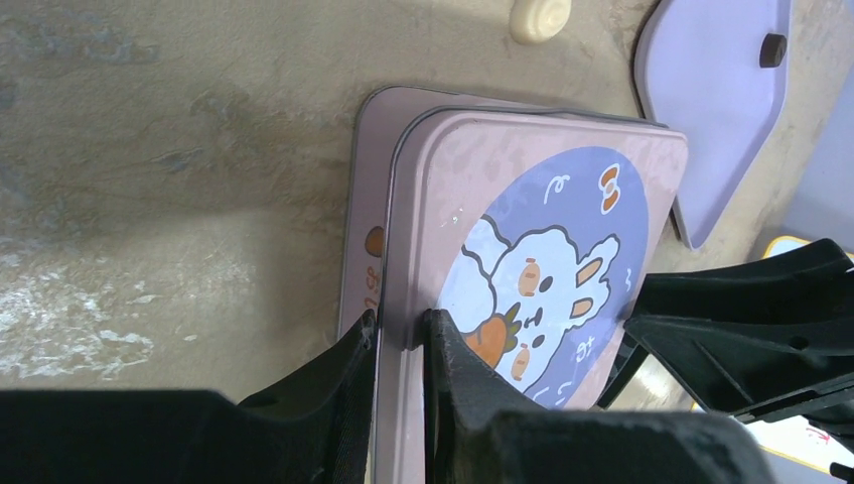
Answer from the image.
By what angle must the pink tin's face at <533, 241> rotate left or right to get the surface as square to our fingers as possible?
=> turn it 39° left
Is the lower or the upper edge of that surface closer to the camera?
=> upper
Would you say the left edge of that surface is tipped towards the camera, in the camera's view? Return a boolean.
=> true
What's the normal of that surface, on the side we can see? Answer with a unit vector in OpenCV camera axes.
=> (0.60, 0.35, -0.72)
